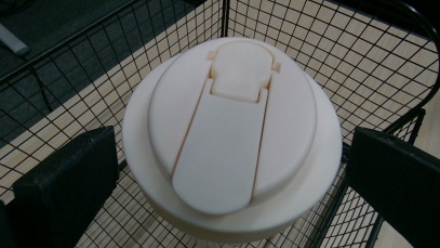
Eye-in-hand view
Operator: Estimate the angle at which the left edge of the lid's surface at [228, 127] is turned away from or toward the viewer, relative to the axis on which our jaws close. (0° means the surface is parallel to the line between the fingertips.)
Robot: 1° toward the viewer
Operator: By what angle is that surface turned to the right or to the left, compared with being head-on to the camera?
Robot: 5° to the right
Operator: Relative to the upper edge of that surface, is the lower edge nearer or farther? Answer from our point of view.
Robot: Nearer
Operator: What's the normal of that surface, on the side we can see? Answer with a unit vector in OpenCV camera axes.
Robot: x=0.05, y=-0.48, z=-0.88
